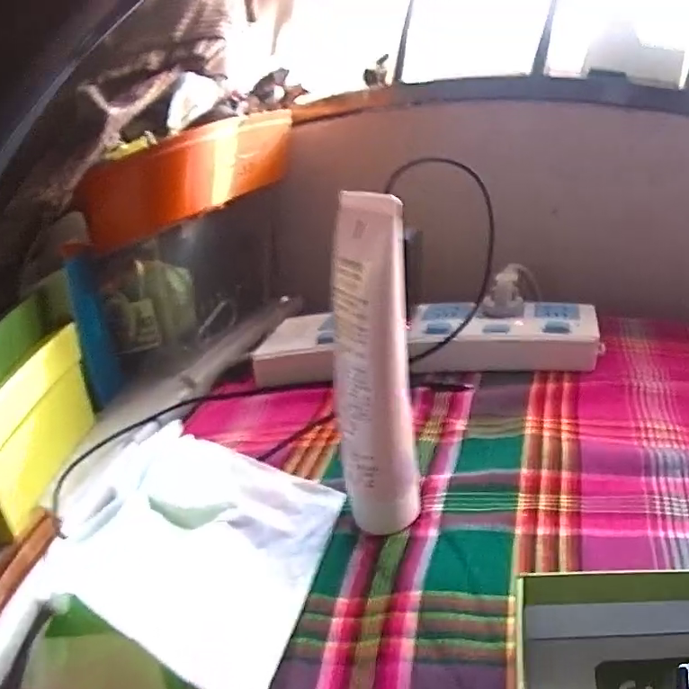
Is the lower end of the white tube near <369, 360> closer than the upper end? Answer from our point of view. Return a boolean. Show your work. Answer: Ends: lower <386, 534>; upper <374, 187>
Axis, upper to lower (right, down, forward): (0.11, 0.94, 0.33)
Result: false
